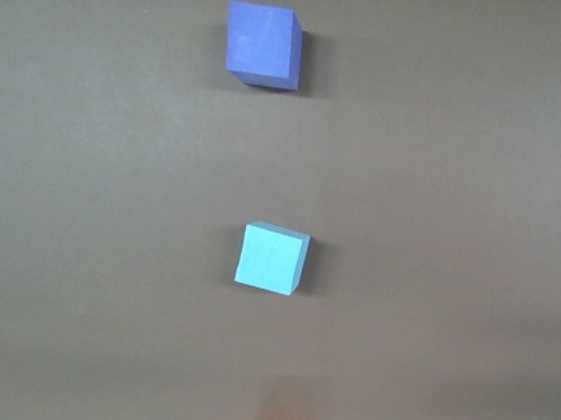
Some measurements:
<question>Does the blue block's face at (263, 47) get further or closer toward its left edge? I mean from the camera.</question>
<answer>further</answer>
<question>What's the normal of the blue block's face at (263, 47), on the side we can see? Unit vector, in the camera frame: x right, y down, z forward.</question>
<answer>(-0.16, 0.05, -0.99)</answer>
